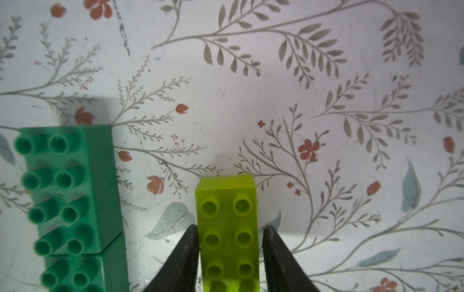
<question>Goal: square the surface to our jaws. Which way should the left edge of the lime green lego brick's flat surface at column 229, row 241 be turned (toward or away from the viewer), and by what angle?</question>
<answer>Turn it away from the viewer by 1°.</answer>
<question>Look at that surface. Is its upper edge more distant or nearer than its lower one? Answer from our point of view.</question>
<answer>Nearer.</answer>
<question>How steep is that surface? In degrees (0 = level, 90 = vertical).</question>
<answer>3°.</answer>
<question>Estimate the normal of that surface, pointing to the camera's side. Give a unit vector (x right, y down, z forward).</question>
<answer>(0.01, 0.09, -1.00)</answer>
